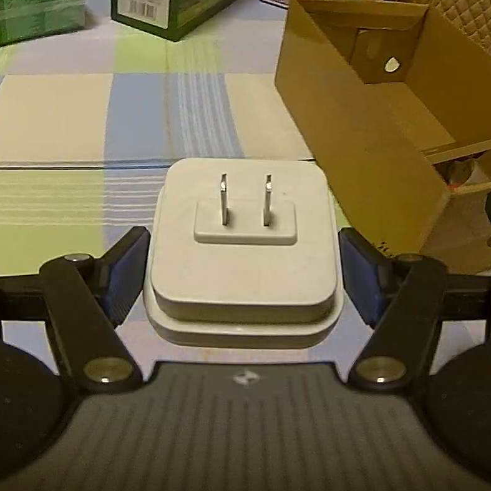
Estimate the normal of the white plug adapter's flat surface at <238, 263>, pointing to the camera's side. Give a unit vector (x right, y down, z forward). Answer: (0.01, -0.56, -0.83)
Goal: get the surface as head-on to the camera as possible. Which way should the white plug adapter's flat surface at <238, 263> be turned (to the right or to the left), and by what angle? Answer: 0°.
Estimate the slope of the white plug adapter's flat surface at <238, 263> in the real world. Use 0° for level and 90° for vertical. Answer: 9°.
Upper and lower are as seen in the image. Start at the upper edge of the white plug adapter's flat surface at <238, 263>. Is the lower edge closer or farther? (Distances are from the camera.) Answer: Closer.
